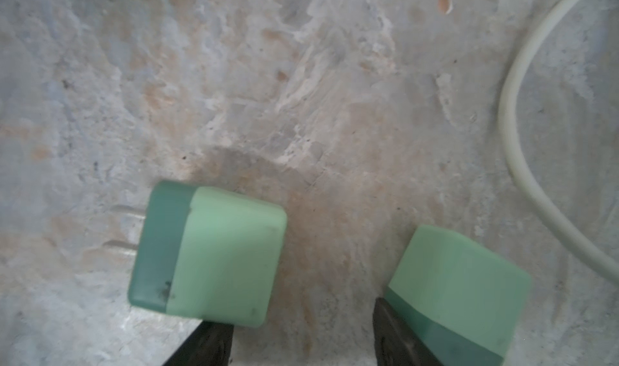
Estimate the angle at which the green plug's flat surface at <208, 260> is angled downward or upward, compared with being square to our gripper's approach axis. 27 degrees up
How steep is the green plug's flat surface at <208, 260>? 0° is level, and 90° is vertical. 2 degrees
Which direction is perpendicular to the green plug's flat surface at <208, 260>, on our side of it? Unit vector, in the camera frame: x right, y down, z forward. x=0.14, y=-0.03, z=-0.99
